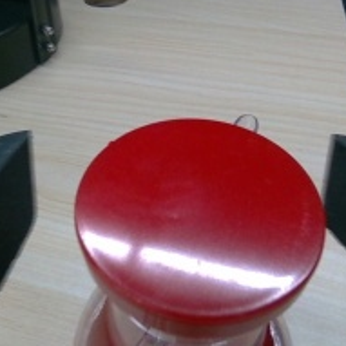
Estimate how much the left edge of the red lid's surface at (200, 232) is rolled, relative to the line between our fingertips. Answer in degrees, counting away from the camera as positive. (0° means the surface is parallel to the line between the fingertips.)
1
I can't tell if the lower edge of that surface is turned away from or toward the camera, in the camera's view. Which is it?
Toward.
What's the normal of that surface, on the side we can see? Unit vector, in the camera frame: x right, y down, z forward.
(0.04, -0.66, -0.75)
